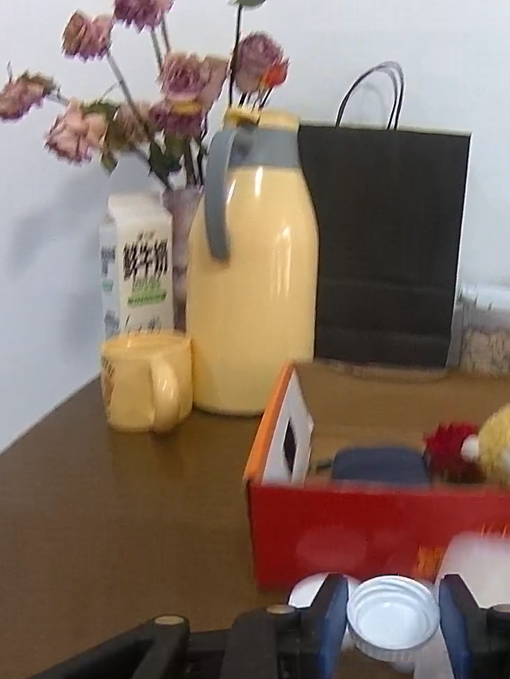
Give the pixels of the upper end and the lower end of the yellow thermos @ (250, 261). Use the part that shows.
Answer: (267, 108) and (244, 416)
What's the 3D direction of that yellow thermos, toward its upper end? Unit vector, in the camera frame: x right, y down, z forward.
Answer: x=0.03, y=-0.99, z=-0.16
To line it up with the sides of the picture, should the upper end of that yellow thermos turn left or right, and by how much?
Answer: Turn it 4 deg left
